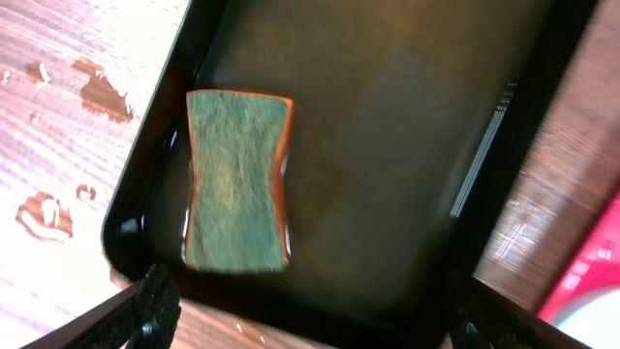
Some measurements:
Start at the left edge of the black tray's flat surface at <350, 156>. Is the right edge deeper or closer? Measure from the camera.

Deeper.

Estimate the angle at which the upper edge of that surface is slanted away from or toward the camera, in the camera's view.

Toward the camera by 3°.

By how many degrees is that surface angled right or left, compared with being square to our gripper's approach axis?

Right by 8°.

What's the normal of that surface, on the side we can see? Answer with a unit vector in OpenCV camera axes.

[0.13, 0.11, -0.99]

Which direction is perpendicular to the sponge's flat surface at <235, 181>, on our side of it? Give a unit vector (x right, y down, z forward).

[0.15, 0.13, -0.98]

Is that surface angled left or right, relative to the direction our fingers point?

Right.

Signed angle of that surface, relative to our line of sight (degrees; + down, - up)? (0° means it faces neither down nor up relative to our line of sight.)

9

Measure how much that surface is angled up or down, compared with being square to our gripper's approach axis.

Up by 18°.

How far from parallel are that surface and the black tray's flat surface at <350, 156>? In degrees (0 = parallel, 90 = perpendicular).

2°.

